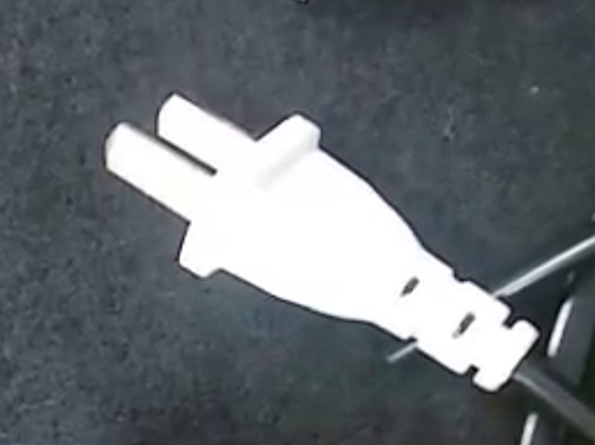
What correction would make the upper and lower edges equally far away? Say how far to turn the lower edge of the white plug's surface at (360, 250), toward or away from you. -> Turn it away from me by 12°.
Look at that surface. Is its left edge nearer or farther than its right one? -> Nearer.
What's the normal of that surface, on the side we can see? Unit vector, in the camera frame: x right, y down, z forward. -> [0.15, -0.24, -0.96]
